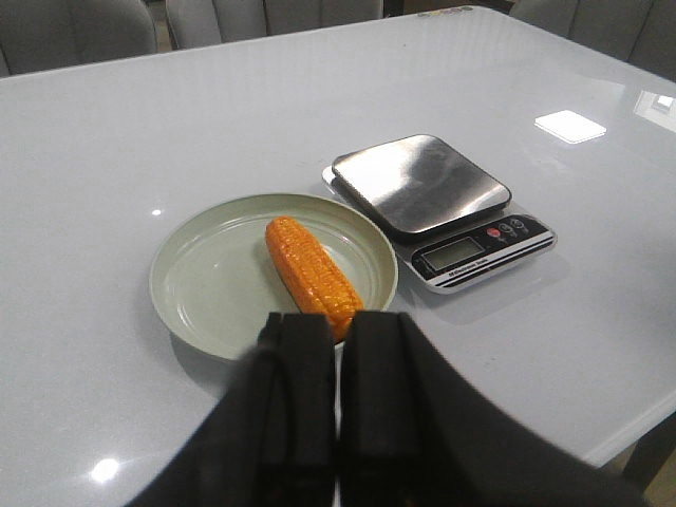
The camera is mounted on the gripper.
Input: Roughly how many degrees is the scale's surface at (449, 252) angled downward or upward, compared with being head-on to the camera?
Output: Upward by 45°.
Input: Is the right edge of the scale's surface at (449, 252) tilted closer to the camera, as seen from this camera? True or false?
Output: False.
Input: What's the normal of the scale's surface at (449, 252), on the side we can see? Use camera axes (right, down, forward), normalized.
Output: [0.09, -0.68, -0.73]
